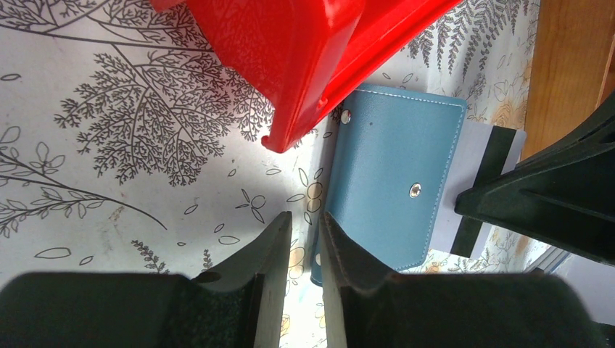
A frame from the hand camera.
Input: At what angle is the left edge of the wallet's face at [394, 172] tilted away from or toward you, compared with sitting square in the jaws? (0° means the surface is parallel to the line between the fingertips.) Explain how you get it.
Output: Normal (right, down, forward): x=0.48, y=0.30, z=-0.83
Line between the fingertips: x=1.00, y=0.00, z=0.00
Result: toward me by 29°
